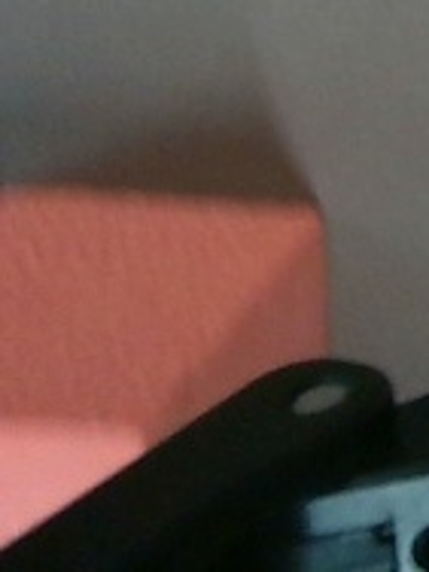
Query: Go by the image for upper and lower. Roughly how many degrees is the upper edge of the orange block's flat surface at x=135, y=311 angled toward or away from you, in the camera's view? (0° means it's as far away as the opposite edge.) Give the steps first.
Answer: Normal (right, down, forward): (-0.11, -0.81, -0.57)
Result: away from me by 55°
